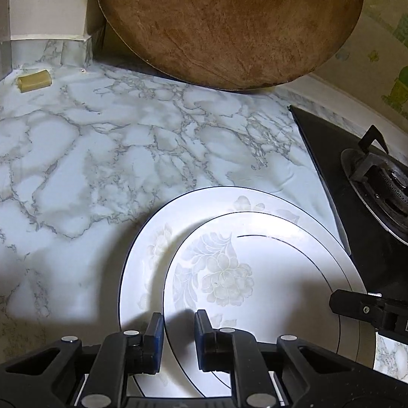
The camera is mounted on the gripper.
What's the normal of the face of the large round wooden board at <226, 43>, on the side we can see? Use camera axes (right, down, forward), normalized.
(0.11, 0.79, -0.60)
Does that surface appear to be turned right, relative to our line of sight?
Yes
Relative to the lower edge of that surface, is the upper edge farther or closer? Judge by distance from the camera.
Closer
